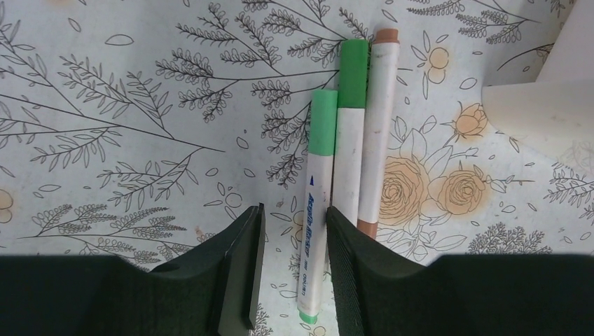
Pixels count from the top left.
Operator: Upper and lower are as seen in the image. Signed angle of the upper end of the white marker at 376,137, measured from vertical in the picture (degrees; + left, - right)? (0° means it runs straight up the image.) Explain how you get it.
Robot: Ends: upper 388,29; lower 364,236
Result: -7
